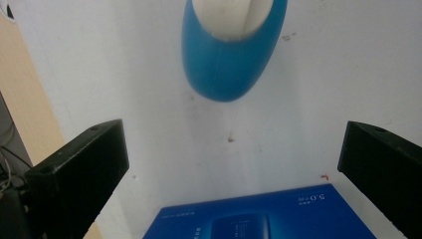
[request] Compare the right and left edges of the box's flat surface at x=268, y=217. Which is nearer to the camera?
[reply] the right edge
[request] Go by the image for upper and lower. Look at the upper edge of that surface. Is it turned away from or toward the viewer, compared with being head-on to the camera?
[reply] away from the viewer
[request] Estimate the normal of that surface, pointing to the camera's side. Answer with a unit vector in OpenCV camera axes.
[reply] x=-0.21, y=-0.96, z=-0.18
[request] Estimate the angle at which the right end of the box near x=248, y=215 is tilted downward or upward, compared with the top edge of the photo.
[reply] 4 degrees upward
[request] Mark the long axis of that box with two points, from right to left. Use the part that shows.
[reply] x=364, y=206 and x=145, y=223
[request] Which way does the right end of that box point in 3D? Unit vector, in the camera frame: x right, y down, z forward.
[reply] x=0.96, y=-0.17, z=-0.21
